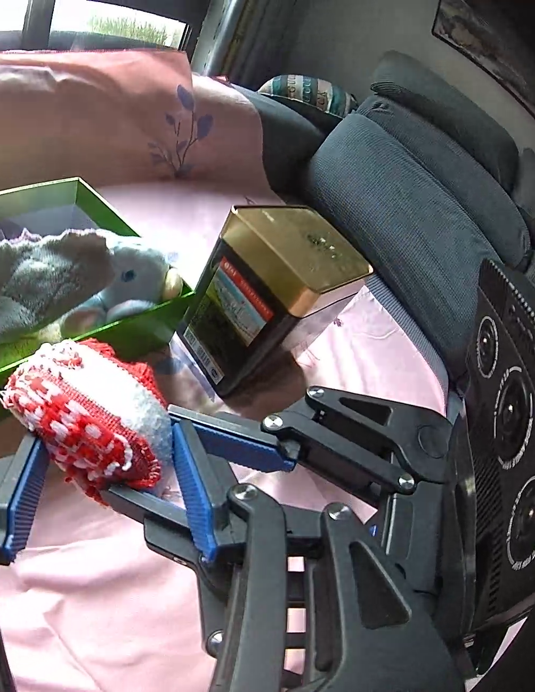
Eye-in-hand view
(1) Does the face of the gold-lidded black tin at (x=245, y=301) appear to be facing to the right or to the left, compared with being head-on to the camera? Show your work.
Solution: Normal (right, down, forward): x=-0.61, y=0.29, z=-0.74
Result: To the left
